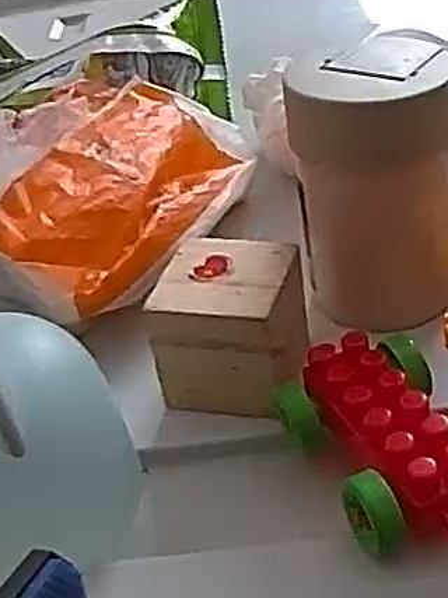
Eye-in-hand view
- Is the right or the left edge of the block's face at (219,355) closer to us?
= Right.
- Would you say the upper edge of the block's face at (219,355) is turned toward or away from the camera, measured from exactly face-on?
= Toward.
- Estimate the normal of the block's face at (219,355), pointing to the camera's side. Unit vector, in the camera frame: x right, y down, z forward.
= x=-0.28, y=0.58, z=-0.77
